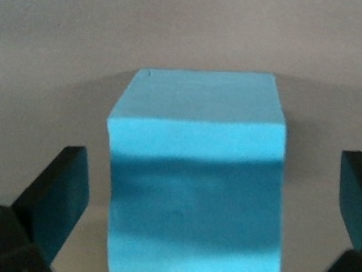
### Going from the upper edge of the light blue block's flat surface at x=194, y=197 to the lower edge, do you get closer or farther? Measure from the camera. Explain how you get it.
Normal (right, down, forward): [-0.11, 0.41, -0.90]
Result: farther

